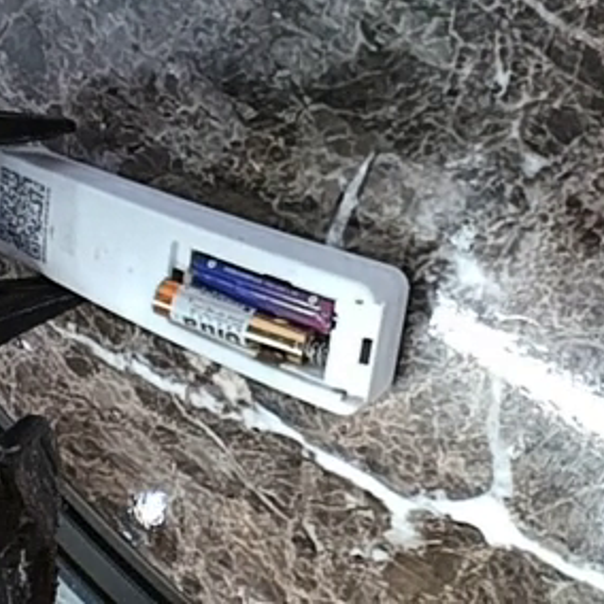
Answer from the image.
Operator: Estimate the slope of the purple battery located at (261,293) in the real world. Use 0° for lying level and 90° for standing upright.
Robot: 2°.
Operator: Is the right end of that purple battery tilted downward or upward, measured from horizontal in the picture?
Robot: Down.
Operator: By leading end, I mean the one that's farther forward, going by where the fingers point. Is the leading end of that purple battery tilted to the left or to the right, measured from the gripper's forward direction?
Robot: Left.
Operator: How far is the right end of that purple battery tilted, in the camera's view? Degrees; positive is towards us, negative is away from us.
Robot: 29
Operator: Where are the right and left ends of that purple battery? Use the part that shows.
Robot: (336,319) and (188,265)
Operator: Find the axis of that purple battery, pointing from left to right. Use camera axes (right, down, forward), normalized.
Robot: [0.85, 0.30, -0.44]
